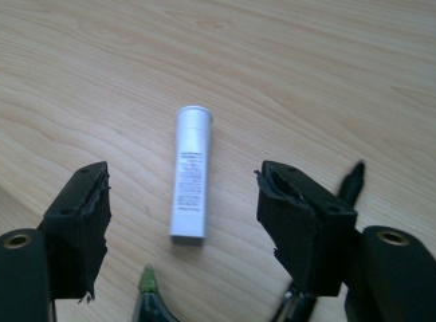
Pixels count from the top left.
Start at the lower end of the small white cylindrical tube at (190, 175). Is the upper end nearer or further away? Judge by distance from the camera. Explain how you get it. Ends: upper (195, 106); lower (185, 244)
Axis, lower to upper (right, down, forward): [0.02, -0.86, 0.51]
Result: Further away.
